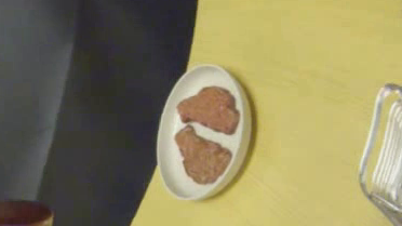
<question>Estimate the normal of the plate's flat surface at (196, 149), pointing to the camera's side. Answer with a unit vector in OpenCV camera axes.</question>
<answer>x=-0.77, y=-0.21, z=-0.60</answer>
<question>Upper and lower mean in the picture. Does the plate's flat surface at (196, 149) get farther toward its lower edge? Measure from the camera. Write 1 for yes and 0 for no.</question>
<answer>0</answer>
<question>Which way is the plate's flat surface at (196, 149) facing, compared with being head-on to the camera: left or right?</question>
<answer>Left.</answer>
